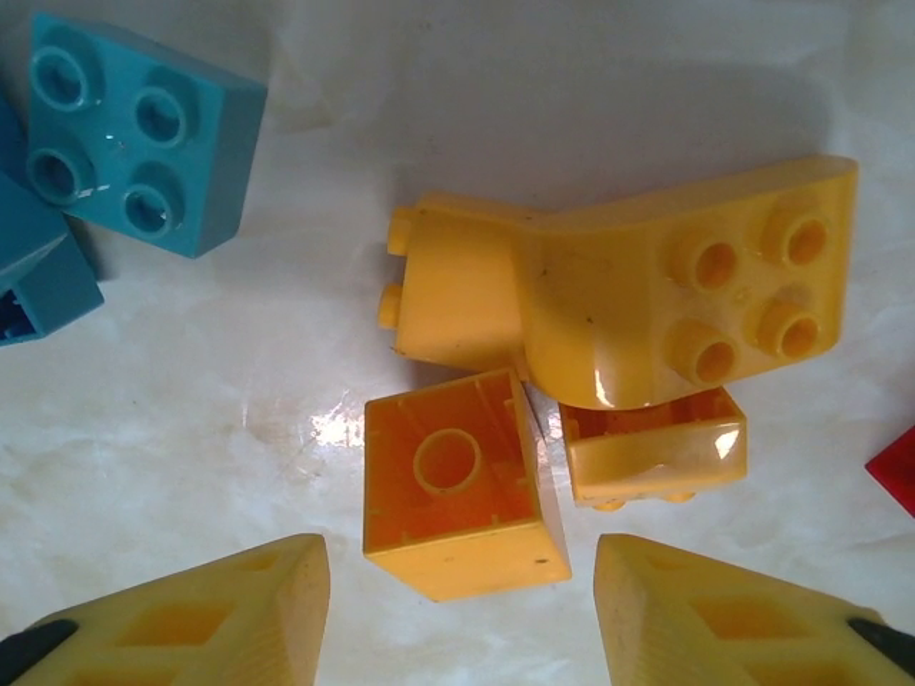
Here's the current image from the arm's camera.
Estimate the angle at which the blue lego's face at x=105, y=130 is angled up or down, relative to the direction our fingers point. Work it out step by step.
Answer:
Normal (right, down, forward): [0.00, 0.41, -0.91]
Fingers: [0.00, -0.42, 0.91]
Result: up by 1°
